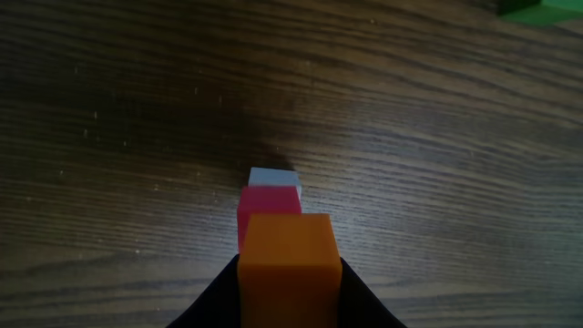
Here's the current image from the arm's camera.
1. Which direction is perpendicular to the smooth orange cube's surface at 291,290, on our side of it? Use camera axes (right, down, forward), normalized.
x=0.05, y=0.22, z=-0.97
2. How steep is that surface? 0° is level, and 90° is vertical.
2 degrees
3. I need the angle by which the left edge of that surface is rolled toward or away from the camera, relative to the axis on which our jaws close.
5 degrees toward
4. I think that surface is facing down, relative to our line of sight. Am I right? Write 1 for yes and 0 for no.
1
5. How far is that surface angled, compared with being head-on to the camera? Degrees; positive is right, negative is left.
3
